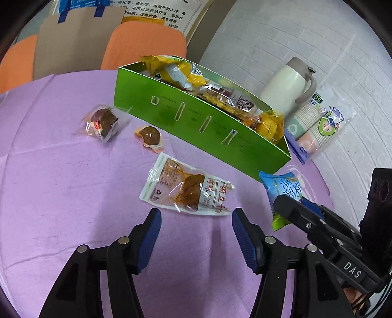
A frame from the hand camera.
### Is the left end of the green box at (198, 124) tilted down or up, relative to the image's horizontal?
up

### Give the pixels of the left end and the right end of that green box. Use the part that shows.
(111, 84) and (280, 175)

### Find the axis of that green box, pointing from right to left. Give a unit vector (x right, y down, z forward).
(-0.88, -0.47, -0.09)

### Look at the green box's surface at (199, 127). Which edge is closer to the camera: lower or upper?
upper

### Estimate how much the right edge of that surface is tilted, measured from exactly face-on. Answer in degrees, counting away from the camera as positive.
-17

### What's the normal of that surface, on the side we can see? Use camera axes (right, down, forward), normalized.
(-0.27, 0.65, -0.71)

